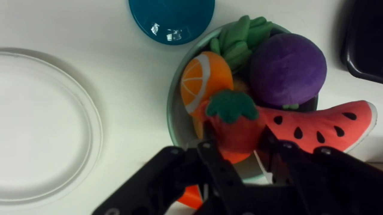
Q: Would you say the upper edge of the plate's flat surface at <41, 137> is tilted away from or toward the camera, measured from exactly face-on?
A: Toward
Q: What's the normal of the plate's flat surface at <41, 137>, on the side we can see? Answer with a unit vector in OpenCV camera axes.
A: [0.26, 0.21, -0.94]
